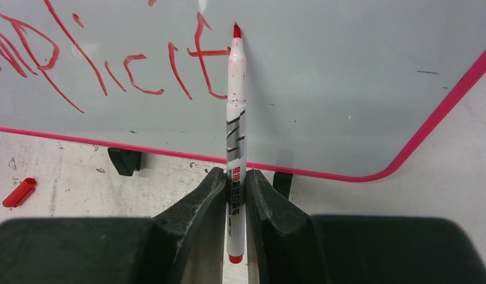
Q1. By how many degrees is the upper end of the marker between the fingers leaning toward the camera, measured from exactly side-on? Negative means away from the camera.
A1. 19

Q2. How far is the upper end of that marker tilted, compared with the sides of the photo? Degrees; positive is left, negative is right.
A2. 0

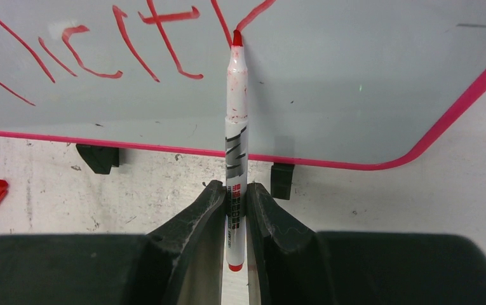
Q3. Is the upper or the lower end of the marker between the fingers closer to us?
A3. Upper.

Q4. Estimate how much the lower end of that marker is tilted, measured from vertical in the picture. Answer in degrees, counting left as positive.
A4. 0

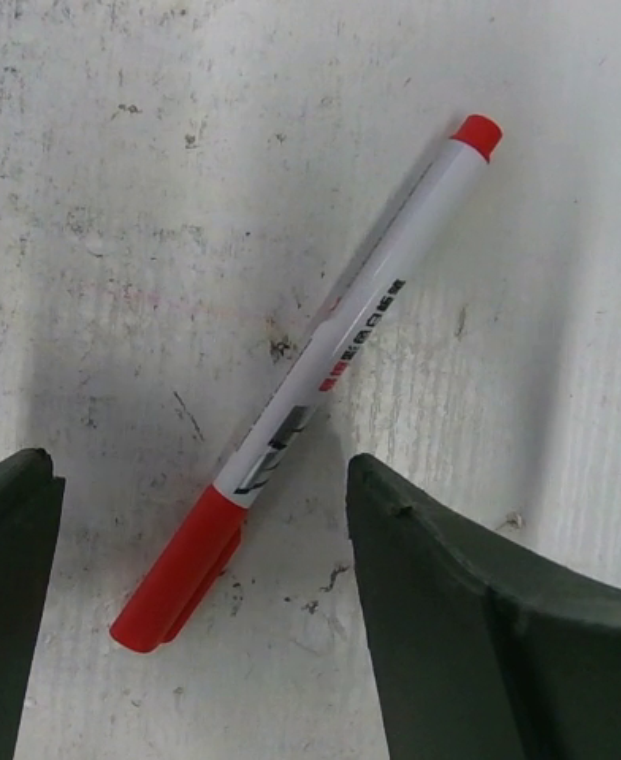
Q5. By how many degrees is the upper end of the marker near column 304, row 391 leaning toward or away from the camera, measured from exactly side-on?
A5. Toward by 3 degrees.

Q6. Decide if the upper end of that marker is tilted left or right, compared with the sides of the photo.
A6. Right.

